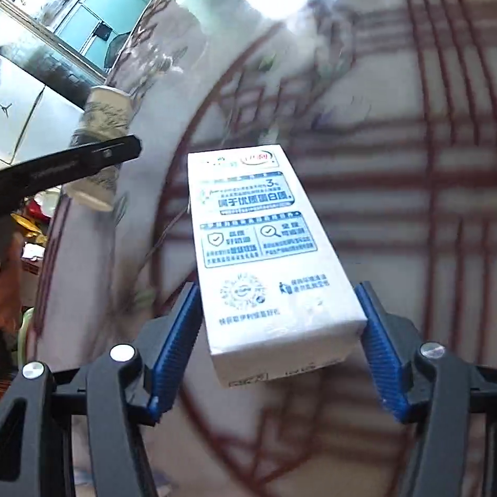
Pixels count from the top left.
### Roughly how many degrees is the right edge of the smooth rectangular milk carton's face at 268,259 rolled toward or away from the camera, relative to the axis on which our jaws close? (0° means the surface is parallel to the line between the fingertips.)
1° away from the camera

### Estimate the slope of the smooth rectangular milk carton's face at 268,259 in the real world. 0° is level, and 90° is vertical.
37°

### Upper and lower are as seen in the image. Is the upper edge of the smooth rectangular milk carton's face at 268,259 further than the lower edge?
yes

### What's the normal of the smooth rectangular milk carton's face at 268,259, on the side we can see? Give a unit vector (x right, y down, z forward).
x=-0.05, y=-0.65, z=-0.76

